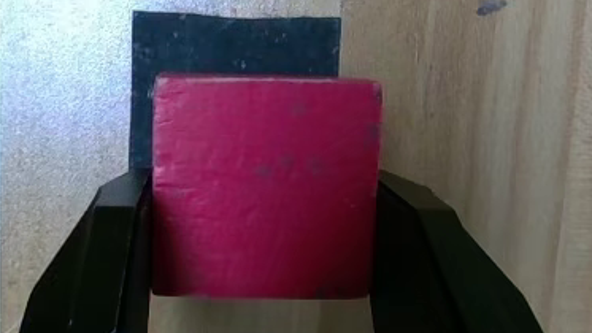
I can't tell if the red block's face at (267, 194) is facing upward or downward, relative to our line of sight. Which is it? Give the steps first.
Normal (right, down, forward): (0.14, 0.11, -0.98)
Result: Downward

